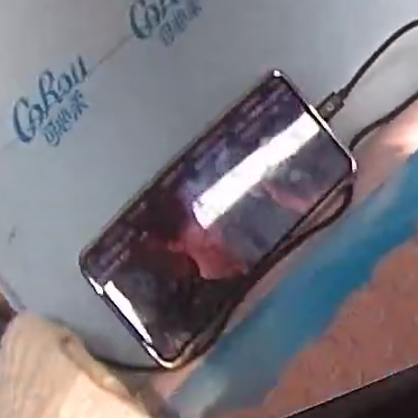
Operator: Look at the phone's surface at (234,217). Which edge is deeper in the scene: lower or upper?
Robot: the upper edge
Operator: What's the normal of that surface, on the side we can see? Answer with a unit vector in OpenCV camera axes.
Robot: (0.03, -0.16, -0.99)
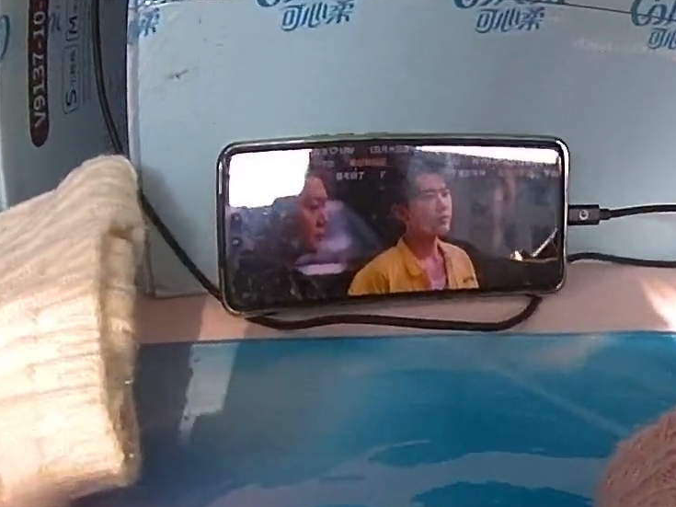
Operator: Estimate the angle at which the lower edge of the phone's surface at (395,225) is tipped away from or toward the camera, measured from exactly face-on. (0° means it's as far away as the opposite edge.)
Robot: 1° away from the camera
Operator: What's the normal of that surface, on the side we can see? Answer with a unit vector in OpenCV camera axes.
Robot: (0.02, 0.05, -1.00)
